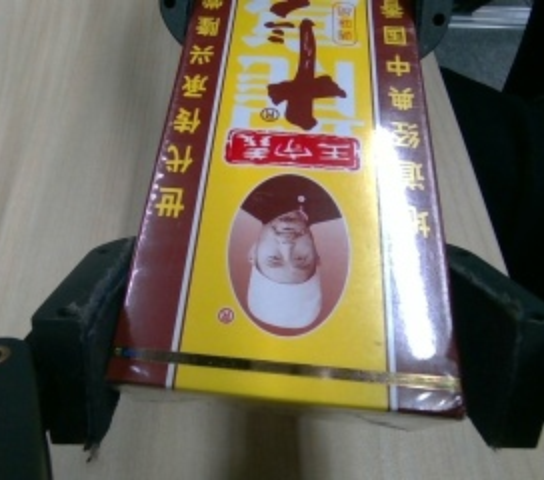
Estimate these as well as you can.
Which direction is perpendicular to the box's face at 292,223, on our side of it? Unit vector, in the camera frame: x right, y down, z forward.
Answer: [0.04, -0.43, -0.90]
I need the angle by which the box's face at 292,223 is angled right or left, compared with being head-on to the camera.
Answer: right by 5 deg
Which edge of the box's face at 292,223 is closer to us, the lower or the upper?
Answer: the lower edge
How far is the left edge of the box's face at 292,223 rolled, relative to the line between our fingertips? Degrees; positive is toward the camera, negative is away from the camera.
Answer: -2
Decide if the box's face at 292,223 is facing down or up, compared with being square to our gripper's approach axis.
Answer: up
